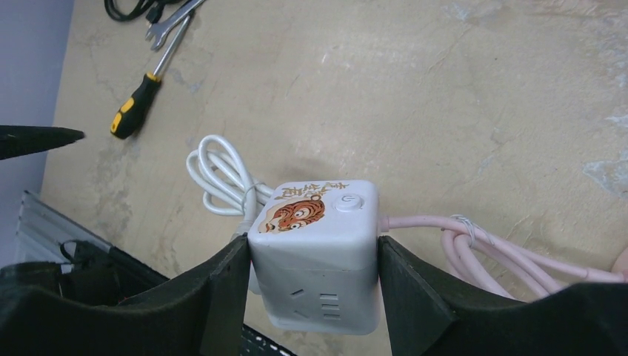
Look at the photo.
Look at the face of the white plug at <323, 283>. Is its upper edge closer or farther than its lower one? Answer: closer
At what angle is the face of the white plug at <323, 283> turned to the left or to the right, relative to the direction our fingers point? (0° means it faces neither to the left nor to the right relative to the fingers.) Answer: left by 10 degrees
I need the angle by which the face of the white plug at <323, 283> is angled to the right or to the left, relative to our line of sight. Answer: left by 12 degrees
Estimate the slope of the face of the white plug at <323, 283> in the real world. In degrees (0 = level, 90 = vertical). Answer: 32 degrees
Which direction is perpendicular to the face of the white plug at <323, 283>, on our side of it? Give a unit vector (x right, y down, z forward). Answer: [-0.17, 0.44, -0.88]
